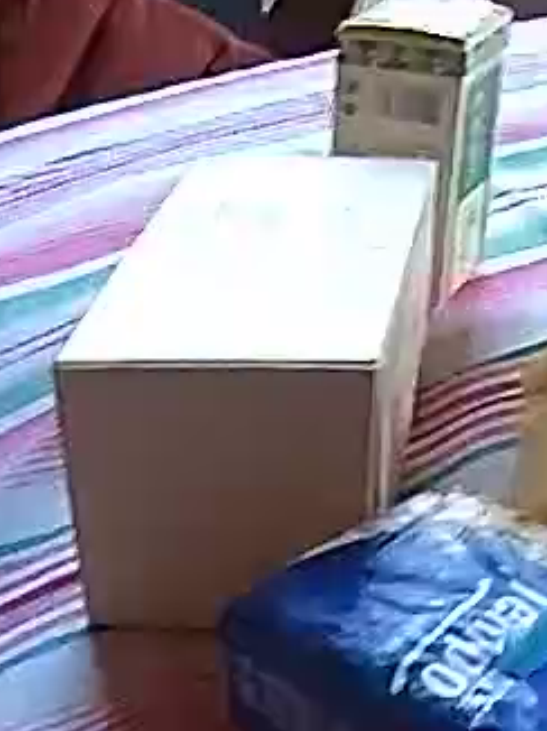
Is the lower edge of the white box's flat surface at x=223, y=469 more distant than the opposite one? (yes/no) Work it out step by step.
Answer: Normal (right, down, forward): x=-0.17, y=0.44, z=-0.88
Result: yes
